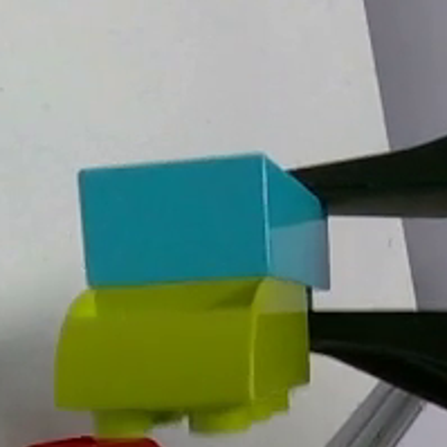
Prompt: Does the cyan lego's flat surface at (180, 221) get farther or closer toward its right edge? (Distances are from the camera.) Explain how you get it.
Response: Normal (right, down, forward): (-0.21, -0.14, -0.97)
Result: Closer

